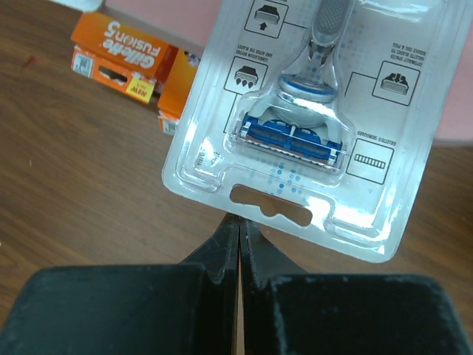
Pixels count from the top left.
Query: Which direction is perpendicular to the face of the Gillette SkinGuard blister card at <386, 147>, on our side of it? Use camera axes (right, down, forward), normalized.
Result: x=-0.08, y=-0.08, z=-0.99
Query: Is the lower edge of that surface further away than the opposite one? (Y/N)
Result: N
